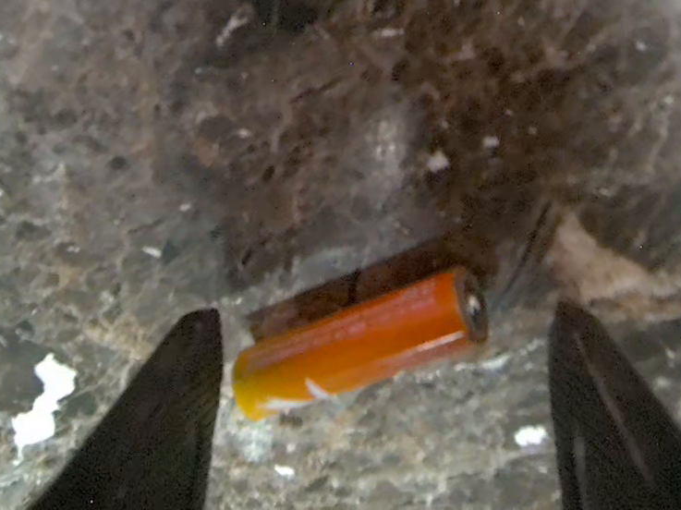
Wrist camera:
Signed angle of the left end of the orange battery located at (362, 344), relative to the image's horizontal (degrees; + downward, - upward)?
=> 19
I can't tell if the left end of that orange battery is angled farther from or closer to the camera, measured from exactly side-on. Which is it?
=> farther
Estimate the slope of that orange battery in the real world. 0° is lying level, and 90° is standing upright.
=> 2°
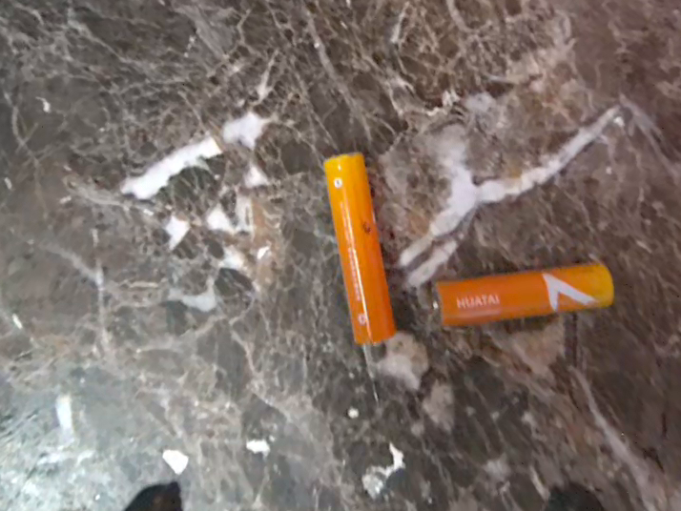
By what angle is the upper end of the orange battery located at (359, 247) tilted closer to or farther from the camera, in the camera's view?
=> 3° closer
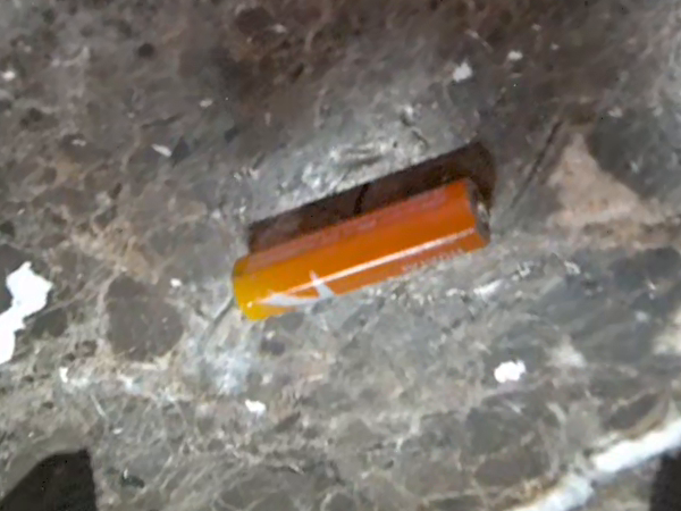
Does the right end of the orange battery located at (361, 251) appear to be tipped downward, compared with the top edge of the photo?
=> no
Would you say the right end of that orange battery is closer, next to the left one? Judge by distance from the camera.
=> yes
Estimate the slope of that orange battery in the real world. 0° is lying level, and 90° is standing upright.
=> 3°
